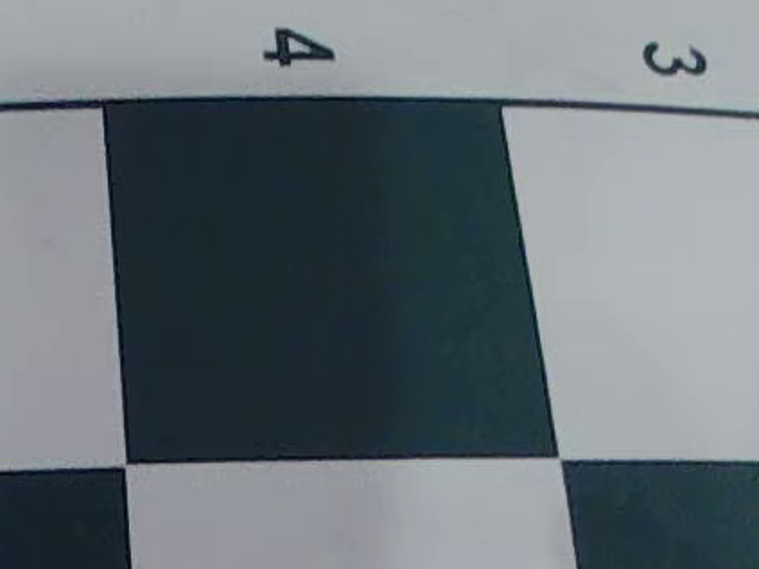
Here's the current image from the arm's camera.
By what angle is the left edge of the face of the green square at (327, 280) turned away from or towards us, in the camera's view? towards by 9°
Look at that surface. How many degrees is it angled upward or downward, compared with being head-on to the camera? up by 30°
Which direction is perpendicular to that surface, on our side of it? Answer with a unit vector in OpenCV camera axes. [0.15, -0.50, -0.85]
